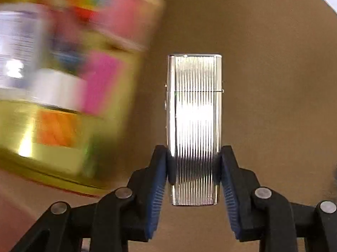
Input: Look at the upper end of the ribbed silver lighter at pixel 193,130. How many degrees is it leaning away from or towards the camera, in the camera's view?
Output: towards the camera by 12°
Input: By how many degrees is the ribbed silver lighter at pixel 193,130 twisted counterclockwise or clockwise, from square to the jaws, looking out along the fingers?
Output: counterclockwise by 1°
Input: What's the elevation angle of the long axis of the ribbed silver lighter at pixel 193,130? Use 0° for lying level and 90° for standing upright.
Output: 15°
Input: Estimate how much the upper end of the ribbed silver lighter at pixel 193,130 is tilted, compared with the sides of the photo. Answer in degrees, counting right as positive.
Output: 0
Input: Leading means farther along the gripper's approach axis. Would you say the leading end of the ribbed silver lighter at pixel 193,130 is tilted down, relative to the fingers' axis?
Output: no
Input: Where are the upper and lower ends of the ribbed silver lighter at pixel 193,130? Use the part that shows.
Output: 193,54 and 194,205
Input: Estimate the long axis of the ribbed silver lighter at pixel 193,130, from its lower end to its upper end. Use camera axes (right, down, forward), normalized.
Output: [-0.01, -0.99, -0.17]
